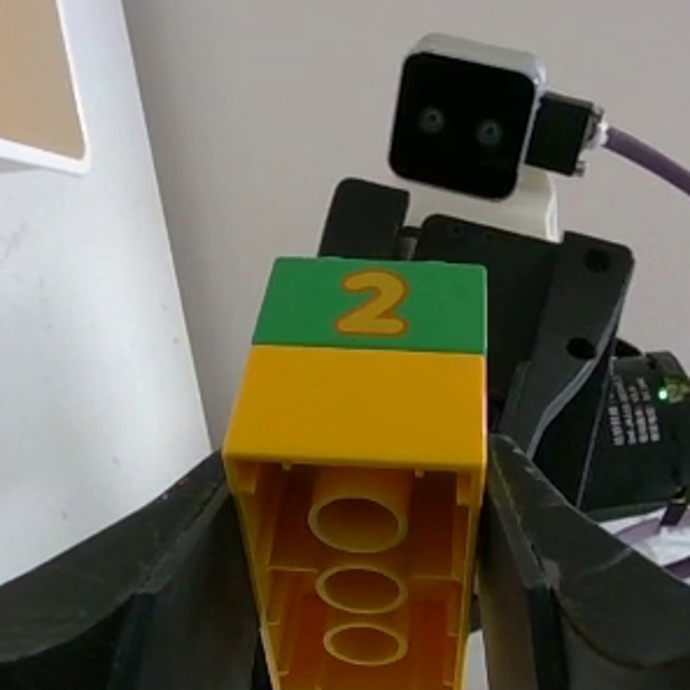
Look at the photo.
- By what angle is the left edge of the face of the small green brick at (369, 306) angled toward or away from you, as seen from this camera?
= 1° away
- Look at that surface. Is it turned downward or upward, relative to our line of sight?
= up
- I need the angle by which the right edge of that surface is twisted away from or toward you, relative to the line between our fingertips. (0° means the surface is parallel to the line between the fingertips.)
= 2° away
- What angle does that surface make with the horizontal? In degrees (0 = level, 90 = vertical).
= 79°
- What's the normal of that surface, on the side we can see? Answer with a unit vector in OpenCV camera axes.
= [-0.03, -0.75, -0.66]
